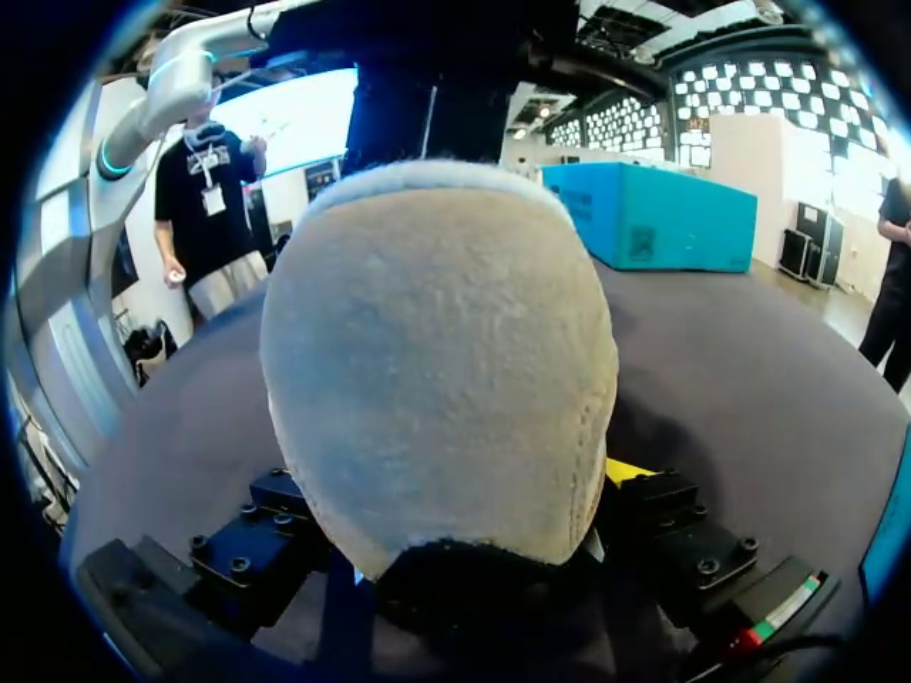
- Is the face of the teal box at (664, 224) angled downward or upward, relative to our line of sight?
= down
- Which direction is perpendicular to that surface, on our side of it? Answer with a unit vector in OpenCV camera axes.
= [0.01, 0.53, -0.85]
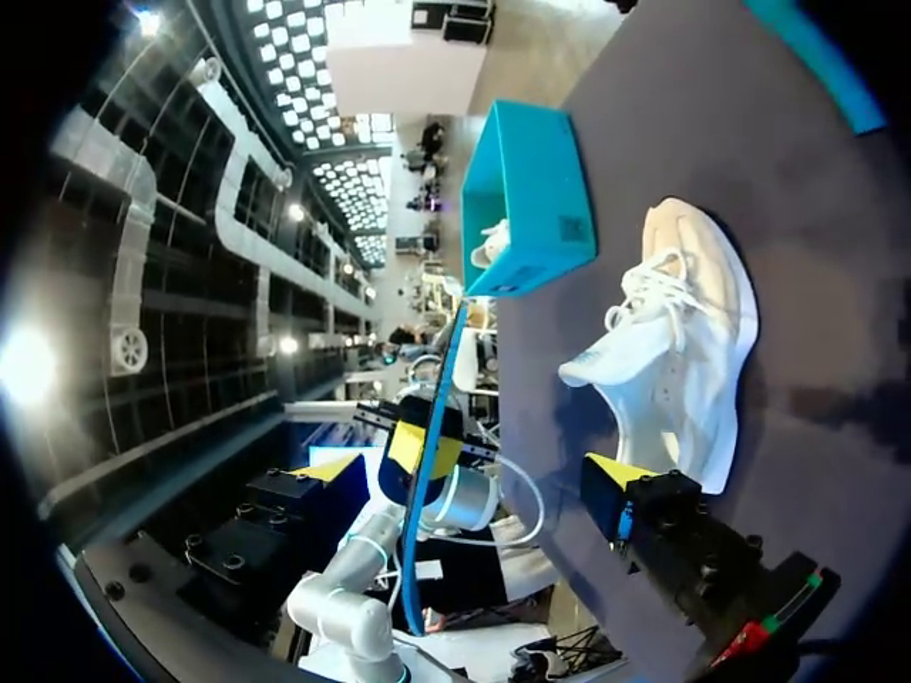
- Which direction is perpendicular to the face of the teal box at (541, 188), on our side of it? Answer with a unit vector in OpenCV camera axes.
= [0.15, -0.04, -0.99]
